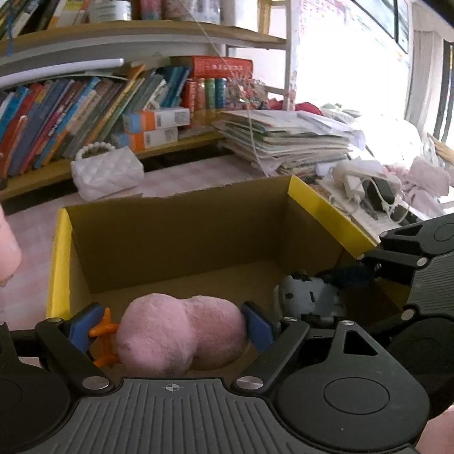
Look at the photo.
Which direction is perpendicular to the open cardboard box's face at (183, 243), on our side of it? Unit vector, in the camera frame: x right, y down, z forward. x=0.37, y=0.56, z=-0.74
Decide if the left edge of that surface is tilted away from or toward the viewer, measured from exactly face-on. toward
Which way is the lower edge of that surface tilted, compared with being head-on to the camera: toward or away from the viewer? away
